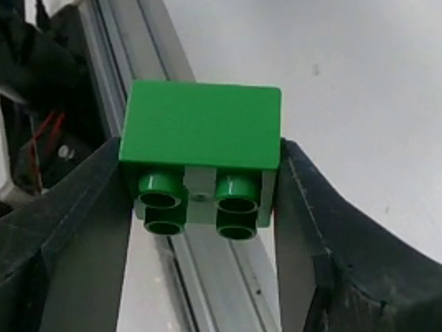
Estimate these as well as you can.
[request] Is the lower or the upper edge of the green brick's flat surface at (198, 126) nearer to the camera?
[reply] the lower edge
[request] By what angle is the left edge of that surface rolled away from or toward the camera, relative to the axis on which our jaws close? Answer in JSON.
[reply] {"direction": "away", "degrees": 1}
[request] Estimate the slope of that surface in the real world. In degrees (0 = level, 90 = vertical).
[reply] 33 deg
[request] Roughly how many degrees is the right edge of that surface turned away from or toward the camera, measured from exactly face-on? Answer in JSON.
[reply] {"direction": "toward", "degrees": 3}
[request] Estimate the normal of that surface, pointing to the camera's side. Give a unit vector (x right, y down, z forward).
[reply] [-0.03, -0.30, -0.95]
